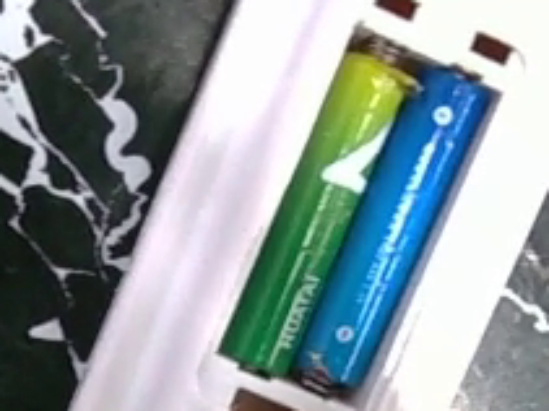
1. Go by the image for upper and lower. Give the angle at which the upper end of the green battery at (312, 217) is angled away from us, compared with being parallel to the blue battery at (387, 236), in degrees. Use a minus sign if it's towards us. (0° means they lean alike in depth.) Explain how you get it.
Ends: upper (377, 56); lower (250, 370)
Axis, lower to upper (right, down, forward): (0.37, -0.93, 0.02)
Other ends: upper (458, 73); lower (320, 390)
Other axis, lower to upper: (0.39, -0.92, 0.03)
Result: -1
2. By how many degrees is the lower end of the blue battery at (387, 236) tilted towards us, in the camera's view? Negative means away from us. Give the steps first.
Ends: lower (320, 390); upper (458, 73)
Axis, upper to lower (right, down, forward): (-0.39, 0.92, -0.03)
Result: 3
